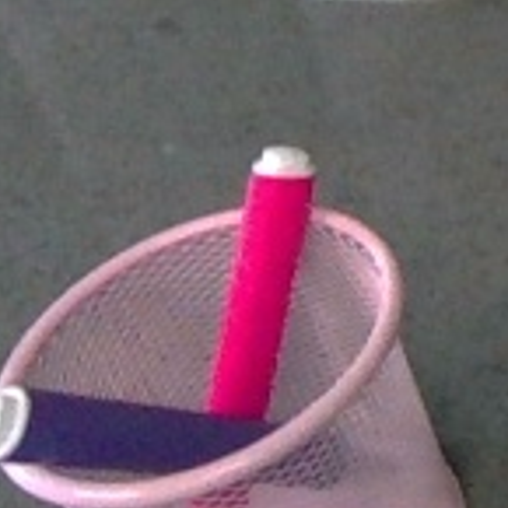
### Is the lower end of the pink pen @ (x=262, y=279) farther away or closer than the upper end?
Farther away

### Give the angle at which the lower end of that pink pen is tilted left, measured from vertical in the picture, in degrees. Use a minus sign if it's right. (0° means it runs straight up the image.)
12

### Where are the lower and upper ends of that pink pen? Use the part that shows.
(x=234, y=417) and (x=289, y=148)

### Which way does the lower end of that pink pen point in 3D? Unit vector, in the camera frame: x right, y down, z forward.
(-0.13, 0.96, 0.25)

